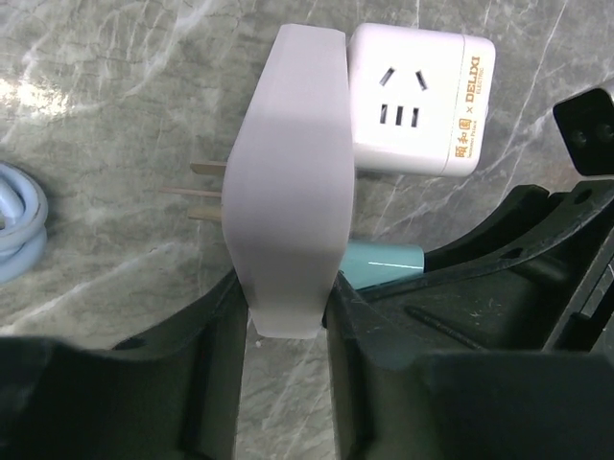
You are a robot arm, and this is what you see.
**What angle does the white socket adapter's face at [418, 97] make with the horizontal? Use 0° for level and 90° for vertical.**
27 deg.

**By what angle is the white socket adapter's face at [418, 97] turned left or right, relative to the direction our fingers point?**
5 deg right.

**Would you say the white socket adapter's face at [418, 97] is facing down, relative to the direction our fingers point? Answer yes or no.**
No.

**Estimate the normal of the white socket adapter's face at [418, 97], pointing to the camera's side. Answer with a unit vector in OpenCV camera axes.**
(0.06, 0.13, -0.99)

